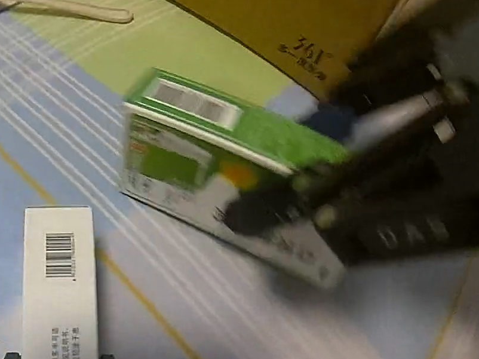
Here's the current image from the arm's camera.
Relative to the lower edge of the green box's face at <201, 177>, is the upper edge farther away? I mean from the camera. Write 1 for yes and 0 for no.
0
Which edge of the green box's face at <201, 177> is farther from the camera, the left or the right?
left
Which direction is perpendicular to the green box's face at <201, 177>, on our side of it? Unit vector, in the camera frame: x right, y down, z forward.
[-0.30, 0.64, -0.70]
